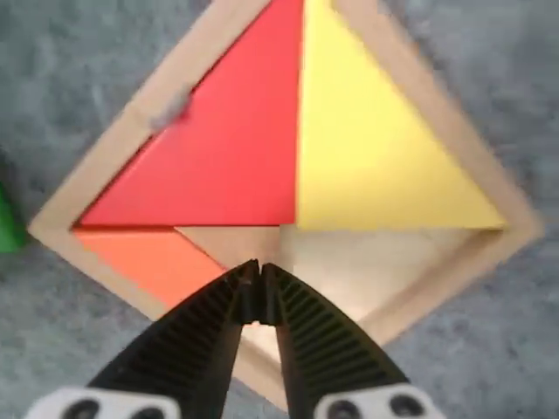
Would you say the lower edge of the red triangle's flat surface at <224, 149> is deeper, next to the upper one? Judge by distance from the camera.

yes

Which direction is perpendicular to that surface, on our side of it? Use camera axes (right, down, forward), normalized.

x=0.02, y=0.40, z=-0.91

